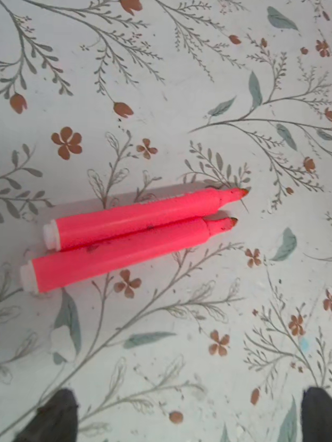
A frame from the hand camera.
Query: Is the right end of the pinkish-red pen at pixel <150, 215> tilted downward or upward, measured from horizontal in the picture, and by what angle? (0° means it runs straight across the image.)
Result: Upward by 13 degrees.
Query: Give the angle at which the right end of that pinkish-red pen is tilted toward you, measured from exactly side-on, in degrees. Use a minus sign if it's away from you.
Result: -22
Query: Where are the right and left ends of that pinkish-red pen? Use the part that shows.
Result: <247, 192> and <44, 240>
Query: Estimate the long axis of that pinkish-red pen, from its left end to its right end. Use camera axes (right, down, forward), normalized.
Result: [0.90, -0.21, 0.39]
